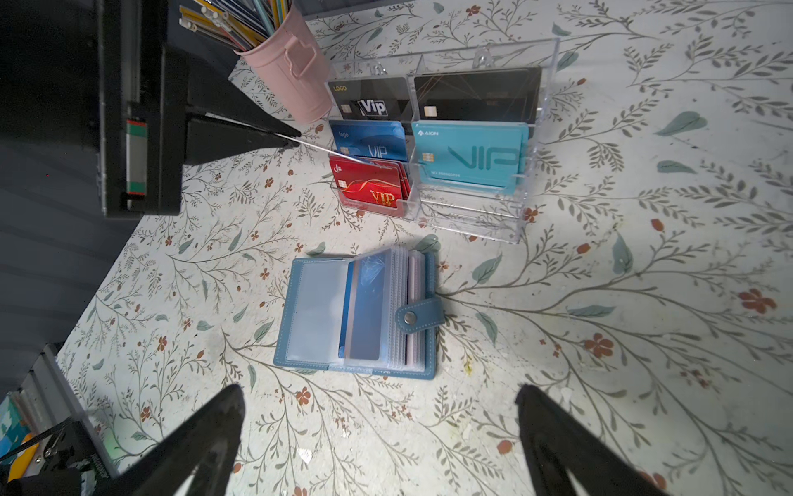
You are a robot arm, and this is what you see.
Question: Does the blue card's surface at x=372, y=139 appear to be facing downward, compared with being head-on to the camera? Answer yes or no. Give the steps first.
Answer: Normal (right, down, forward): x=-0.48, y=0.62, z=-0.62
Result: Yes

